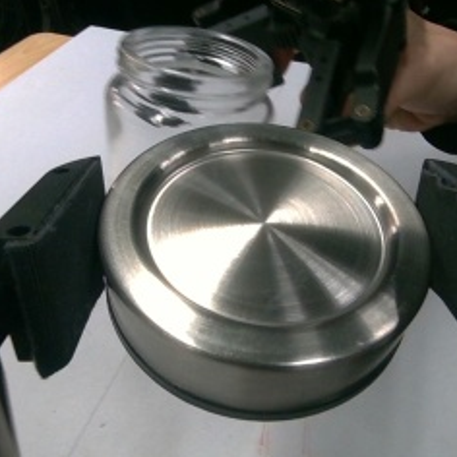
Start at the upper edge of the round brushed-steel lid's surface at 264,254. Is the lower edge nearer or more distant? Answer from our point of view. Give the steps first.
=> Normal (right, down, forward): (0.05, -0.64, -0.77)
Result: nearer
